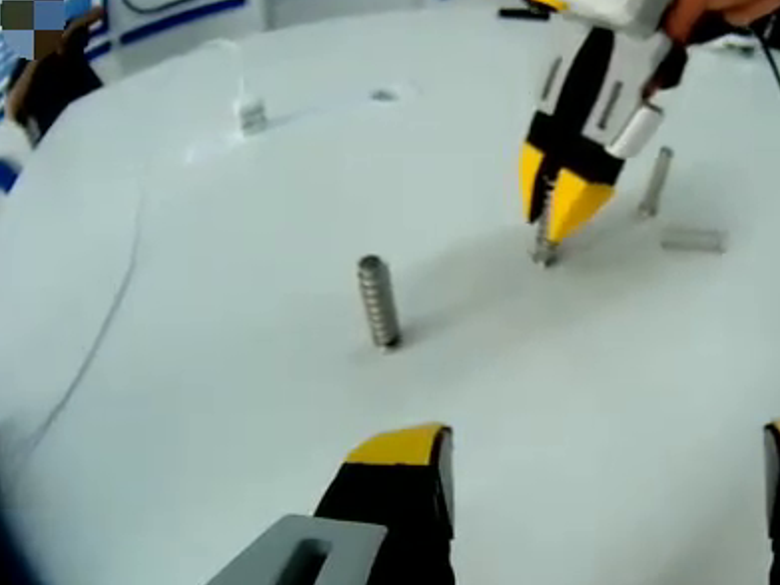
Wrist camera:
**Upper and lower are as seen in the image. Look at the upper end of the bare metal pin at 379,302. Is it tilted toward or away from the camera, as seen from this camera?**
Toward

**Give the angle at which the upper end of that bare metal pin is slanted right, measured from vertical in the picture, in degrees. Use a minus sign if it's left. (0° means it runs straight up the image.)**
-13

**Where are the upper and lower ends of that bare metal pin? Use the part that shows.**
369,255 and 390,349

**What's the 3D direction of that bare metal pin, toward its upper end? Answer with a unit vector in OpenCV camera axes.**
(-0.13, -0.71, -0.70)

